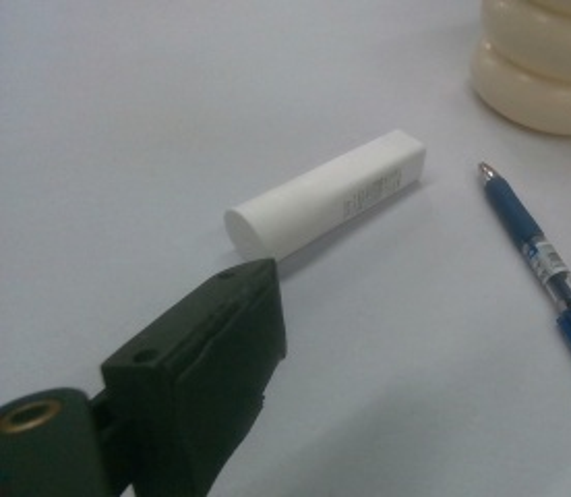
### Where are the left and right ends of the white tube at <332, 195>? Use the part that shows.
<235, 249> and <423, 145>

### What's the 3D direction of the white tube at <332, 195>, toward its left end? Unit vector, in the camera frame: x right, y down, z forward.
x=-0.77, y=0.49, z=-0.41

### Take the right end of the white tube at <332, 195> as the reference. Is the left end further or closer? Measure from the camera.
closer

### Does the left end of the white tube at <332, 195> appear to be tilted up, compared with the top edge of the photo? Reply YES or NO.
NO

